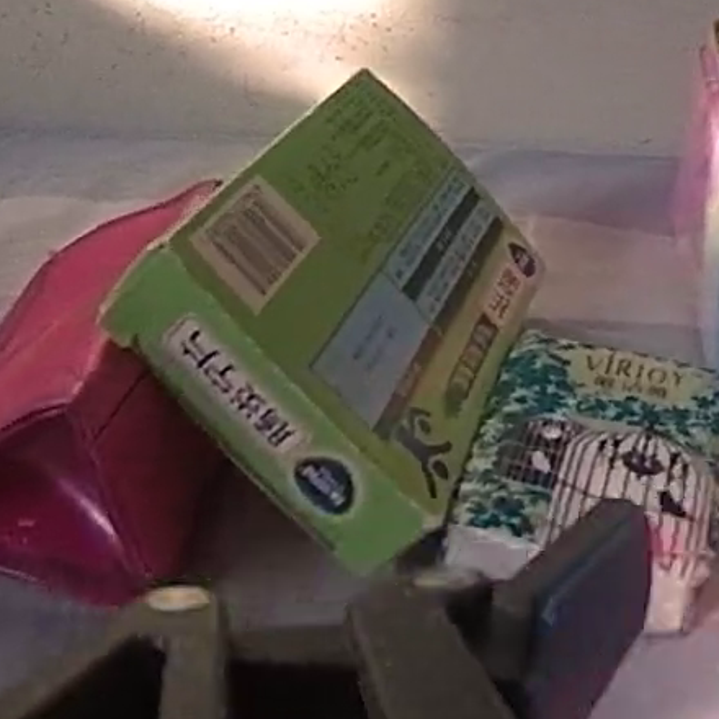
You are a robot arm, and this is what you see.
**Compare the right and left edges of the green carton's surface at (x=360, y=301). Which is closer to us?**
left

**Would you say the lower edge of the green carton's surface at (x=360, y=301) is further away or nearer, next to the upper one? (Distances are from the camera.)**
nearer

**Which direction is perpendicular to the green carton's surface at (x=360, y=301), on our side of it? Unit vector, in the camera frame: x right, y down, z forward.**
x=0.65, y=-0.51, z=-0.56

